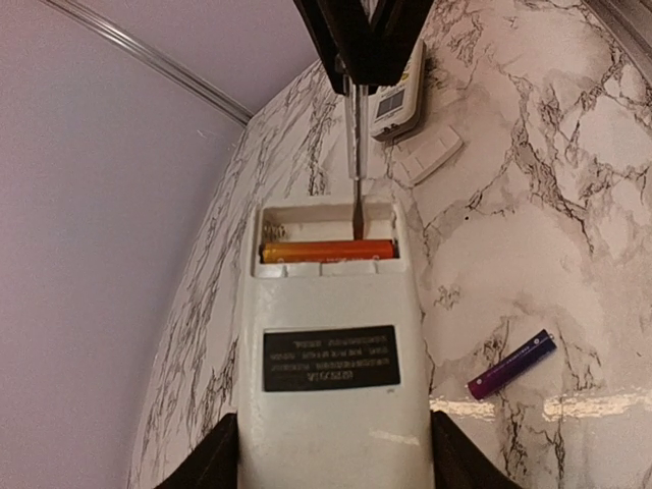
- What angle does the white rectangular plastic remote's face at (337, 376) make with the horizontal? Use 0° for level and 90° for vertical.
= 44°.
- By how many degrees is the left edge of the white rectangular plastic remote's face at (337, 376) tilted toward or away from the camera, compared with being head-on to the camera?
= 1° away.
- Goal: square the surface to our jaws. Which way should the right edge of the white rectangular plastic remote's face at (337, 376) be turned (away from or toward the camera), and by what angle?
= Turn it 1° away from the camera.
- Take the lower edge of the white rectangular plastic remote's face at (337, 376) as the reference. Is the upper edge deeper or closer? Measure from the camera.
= Deeper.
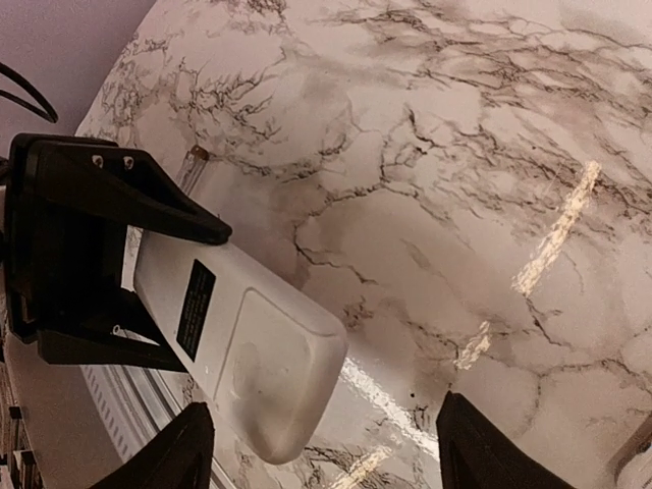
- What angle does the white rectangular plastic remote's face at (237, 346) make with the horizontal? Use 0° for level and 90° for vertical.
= 10°.
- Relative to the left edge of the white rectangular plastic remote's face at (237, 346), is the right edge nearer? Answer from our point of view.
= Yes.
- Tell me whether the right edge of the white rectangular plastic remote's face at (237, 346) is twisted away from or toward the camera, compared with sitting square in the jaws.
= Toward.
